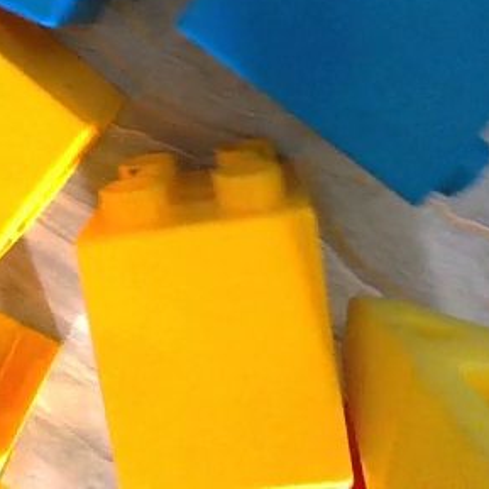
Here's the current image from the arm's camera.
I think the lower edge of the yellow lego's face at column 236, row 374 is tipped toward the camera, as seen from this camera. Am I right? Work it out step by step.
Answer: Normal (right, down, forward): (0.06, 0.32, -0.95)
Result: No
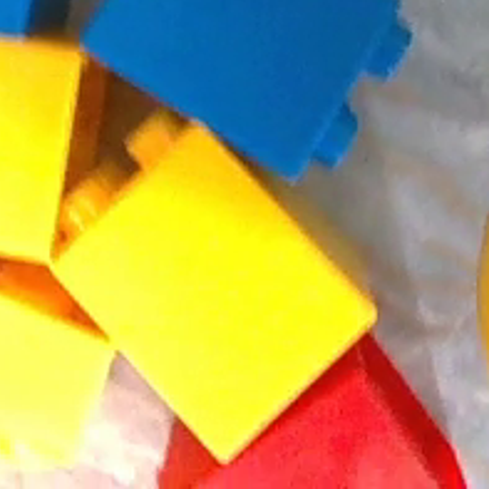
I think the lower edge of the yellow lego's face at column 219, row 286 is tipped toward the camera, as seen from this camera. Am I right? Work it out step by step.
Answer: Normal (right, down, forward): (-0.05, 0.25, -0.97)
Result: No
